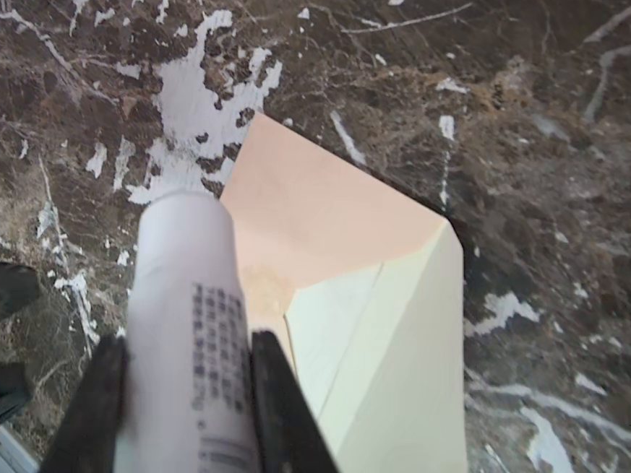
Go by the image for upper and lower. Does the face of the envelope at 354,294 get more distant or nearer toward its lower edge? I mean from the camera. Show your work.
Normal (right, down, forward): x=-0.29, y=0.17, z=-0.94
Result: More distant
